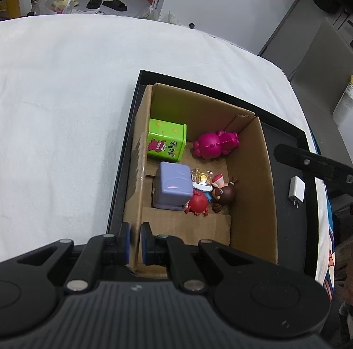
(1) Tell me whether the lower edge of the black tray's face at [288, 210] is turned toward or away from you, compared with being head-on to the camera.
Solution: Toward.
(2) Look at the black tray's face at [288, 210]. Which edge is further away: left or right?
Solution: Right.
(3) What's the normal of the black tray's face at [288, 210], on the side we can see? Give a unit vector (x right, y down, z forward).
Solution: (0.34, -0.34, -0.88)
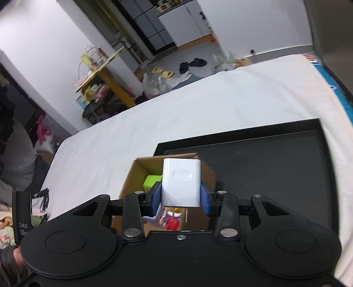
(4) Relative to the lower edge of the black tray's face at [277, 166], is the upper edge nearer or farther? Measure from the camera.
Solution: Farther.
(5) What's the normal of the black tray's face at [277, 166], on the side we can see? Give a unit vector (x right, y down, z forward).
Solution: (-0.51, -0.56, -0.65)
